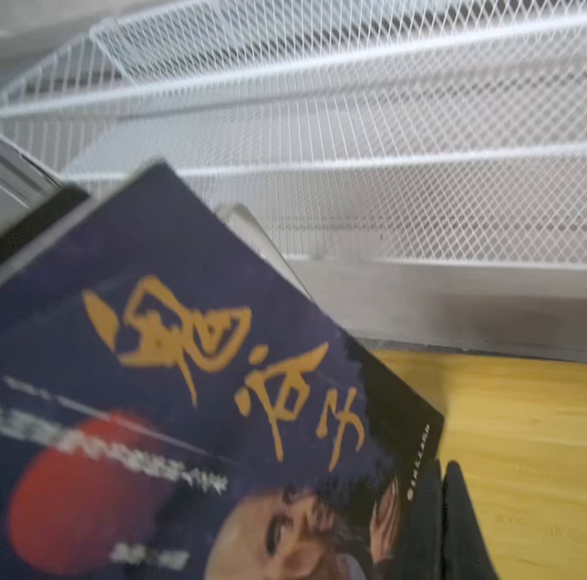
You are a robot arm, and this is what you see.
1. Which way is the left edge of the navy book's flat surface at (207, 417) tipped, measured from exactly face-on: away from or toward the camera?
toward
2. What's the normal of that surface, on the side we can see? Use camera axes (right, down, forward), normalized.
(0.53, -0.10, -0.84)
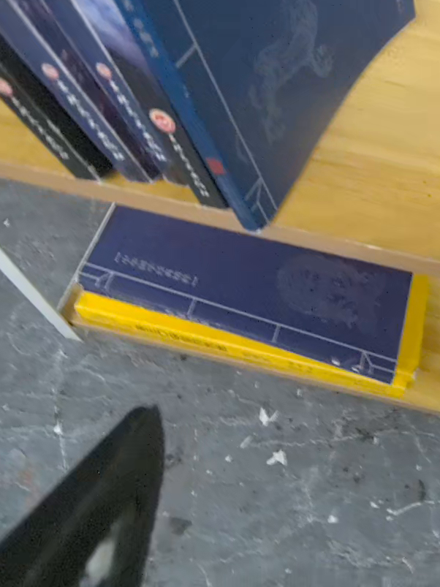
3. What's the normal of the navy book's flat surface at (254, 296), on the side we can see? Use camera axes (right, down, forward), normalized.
(-0.15, -0.26, -0.95)
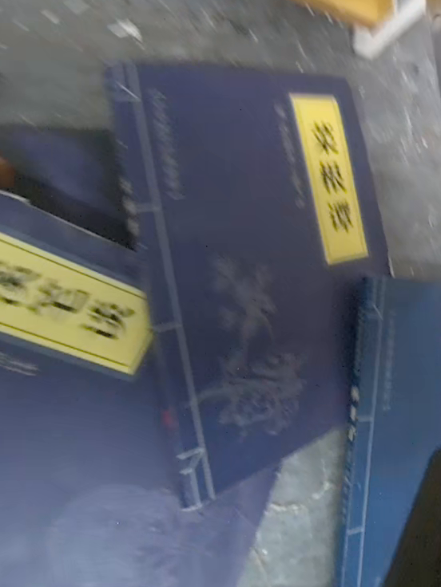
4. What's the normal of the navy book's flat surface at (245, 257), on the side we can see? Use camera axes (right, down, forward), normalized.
(0.36, -0.14, -0.92)
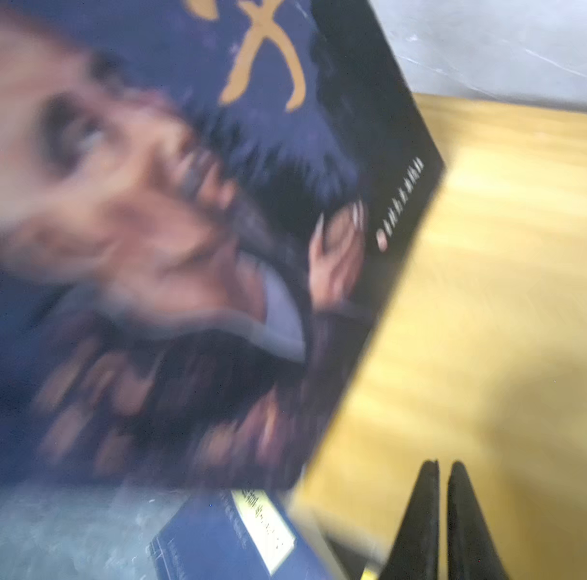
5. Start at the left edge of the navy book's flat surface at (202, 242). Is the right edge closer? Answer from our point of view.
no
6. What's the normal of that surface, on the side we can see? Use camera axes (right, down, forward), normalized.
(0.52, 0.19, -0.83)
